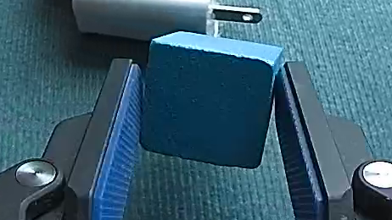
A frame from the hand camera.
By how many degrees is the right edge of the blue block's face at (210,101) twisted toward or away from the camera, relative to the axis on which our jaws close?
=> Toward by 10°.
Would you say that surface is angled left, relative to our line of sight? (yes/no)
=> Yes.
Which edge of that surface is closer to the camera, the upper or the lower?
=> Upper.
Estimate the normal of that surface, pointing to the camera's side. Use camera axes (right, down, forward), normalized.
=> [-0.17, 0.37, -0.91]
